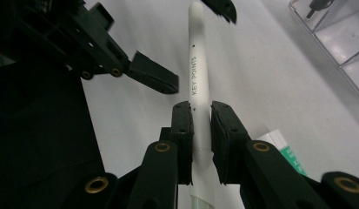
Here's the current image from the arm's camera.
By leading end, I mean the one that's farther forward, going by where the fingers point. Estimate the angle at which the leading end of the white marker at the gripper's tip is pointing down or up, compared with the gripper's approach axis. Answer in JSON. {"direction": "up", "degrees": 49}
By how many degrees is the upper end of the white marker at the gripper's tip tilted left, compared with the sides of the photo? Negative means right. 3
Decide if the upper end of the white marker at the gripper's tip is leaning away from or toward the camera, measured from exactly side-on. Away.
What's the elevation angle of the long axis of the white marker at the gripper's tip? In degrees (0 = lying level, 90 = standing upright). 8°.
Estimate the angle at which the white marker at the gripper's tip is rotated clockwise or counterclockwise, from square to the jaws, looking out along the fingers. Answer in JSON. {"direction": "counterclockwise", "degrees": 1}
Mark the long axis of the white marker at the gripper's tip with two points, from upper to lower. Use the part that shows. (195,2) and (204,208)
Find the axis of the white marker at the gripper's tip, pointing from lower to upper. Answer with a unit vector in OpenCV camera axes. [0.00, -0.92, 0.40]
